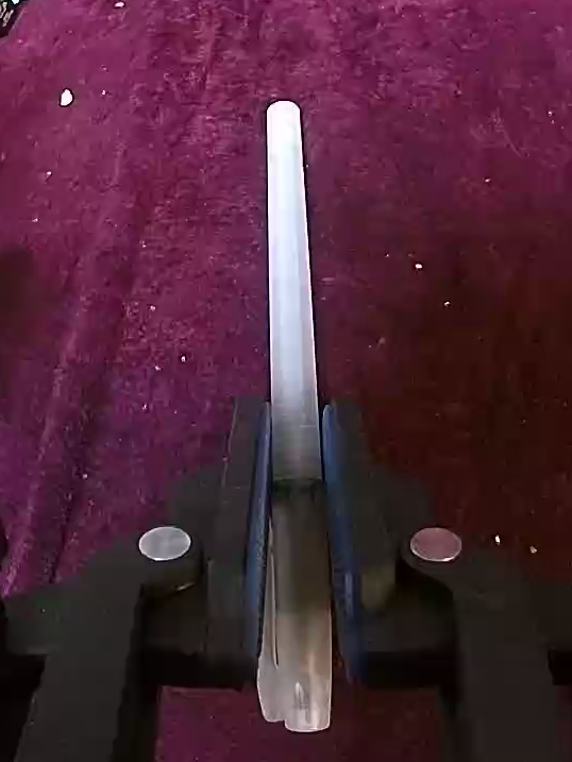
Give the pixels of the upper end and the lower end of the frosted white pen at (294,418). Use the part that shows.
(284,102) and (305,730)
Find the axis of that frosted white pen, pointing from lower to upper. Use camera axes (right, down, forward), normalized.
(-0.03, -0.93, 0.36)
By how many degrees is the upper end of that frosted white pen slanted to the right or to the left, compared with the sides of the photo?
to the left by 2 degrees
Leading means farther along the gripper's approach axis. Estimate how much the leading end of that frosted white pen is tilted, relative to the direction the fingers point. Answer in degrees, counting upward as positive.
42
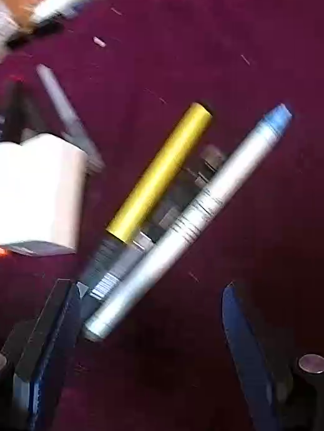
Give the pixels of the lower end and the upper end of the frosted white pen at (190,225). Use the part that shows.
(87,338) and (287,107)
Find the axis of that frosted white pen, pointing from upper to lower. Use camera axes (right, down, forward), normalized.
(-0.66, 0.74, -0.14)
